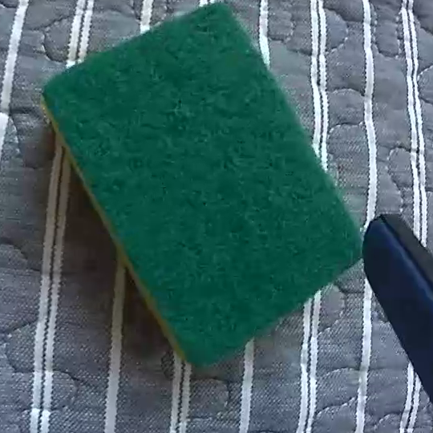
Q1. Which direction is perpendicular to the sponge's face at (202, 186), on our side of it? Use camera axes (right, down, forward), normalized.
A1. (0.23, -0.02, -0.97)

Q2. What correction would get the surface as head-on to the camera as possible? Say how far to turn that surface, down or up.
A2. Turn it 5 deg down.

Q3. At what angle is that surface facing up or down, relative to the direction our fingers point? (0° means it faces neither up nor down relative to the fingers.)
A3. 32 deg up.

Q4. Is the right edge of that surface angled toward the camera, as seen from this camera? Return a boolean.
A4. False

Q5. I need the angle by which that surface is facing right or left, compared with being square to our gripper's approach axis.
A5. 7 deg right.

